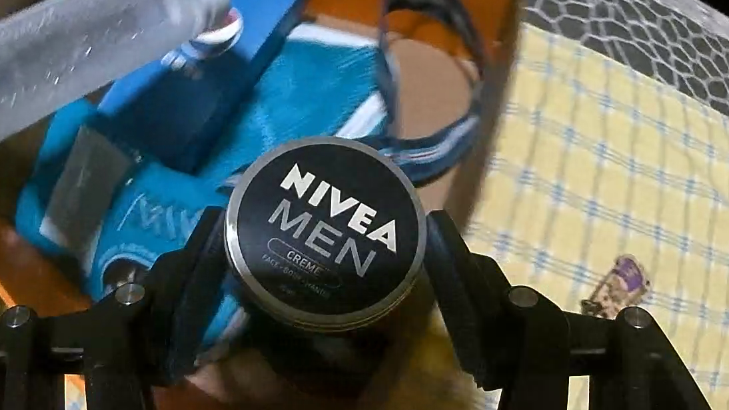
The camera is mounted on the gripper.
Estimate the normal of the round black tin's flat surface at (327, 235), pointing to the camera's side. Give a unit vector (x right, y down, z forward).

[0.15, -0.37, -0.92]

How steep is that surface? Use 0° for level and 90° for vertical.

7 degrees

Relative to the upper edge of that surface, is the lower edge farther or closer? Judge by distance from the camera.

closer

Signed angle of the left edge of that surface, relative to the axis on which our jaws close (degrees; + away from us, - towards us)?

-4

